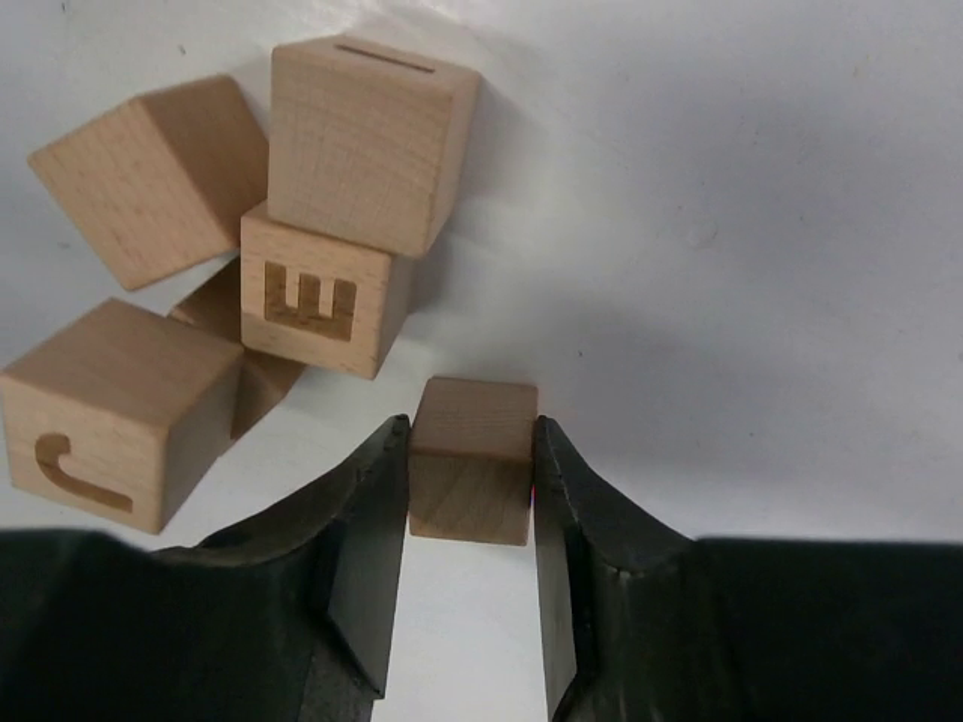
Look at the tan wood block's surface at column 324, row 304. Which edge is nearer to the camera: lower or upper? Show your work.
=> Normal (right, down, forward): [-0.14, 0.53, -0.83]
Result: The upper edge
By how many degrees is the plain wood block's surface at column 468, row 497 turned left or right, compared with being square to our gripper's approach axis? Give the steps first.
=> Normal (right, down, forward): [-0.07, 0.50, -0.86]
Fingers: [0.02, -0.77, 0.64]
Result: 2° left
